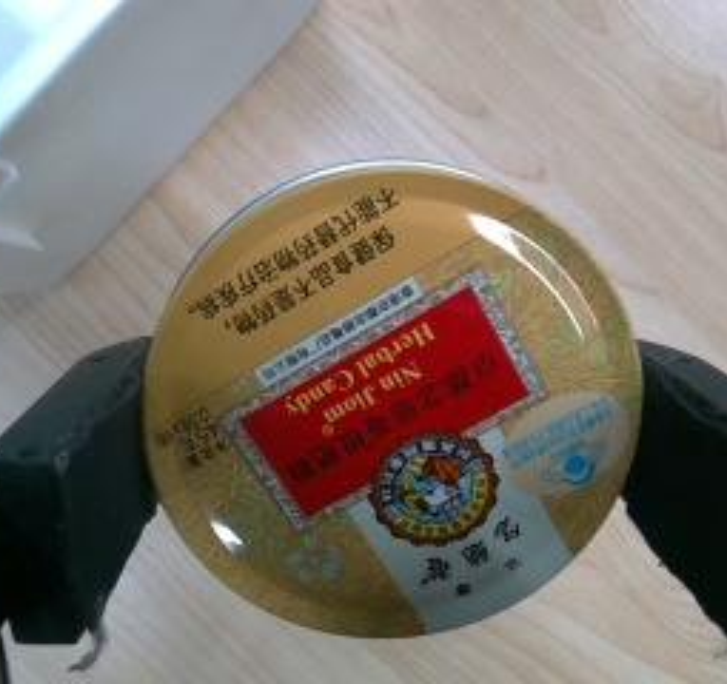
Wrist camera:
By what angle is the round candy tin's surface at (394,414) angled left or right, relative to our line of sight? right by 6 degrees
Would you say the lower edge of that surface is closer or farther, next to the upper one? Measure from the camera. farther
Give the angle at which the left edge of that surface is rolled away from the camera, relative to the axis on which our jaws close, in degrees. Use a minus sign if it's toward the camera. 0
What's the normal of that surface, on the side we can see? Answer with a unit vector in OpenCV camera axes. x=0.05, y=0.17, z=-0.98
